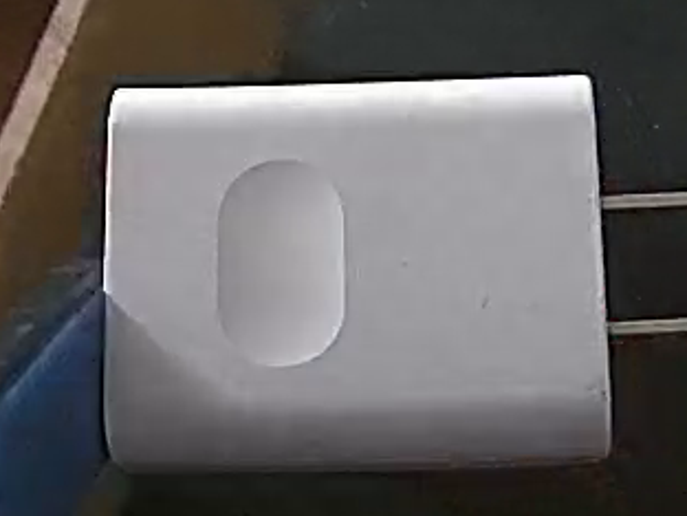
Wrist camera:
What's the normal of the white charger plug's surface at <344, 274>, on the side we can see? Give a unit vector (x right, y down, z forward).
[-0.04, -0.30, -0.95]
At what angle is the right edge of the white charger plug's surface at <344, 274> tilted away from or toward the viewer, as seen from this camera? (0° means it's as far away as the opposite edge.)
toward by 3 degrees
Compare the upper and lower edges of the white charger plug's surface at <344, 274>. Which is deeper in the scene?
upper
